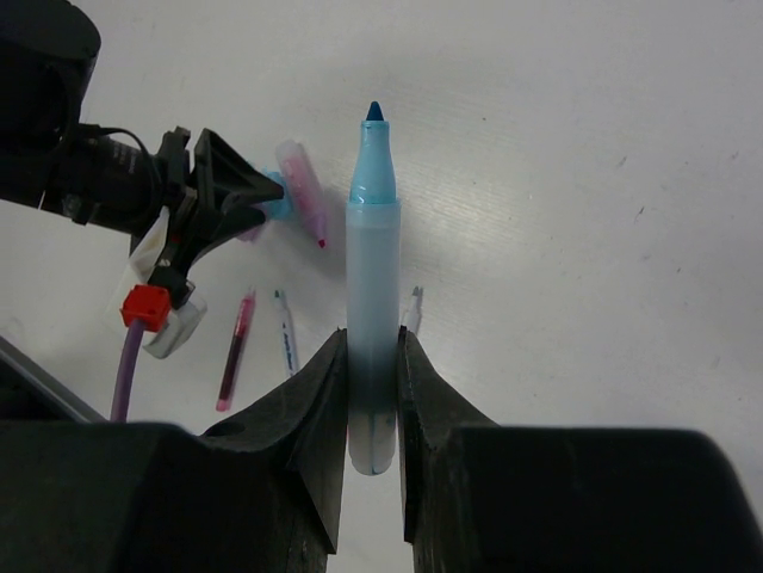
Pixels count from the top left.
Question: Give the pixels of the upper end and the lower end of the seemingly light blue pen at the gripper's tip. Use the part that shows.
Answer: <372, 102> and <372, 474>

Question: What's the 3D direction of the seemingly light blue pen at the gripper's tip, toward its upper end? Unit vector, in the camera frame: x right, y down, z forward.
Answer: [0.01, -0.97, -0.25]

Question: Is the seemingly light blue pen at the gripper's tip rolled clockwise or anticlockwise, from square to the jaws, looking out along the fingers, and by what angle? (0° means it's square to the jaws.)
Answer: clockwise by 1 deg

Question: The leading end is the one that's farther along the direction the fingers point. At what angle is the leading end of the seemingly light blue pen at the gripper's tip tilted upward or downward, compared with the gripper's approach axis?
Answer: upward by 54 deg

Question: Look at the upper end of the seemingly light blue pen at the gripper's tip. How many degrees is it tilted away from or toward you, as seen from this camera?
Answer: toward me by 17 deg

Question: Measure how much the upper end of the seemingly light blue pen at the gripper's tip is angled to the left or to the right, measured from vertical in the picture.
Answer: 0 deg

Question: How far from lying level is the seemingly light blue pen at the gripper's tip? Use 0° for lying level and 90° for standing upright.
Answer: 15 deg

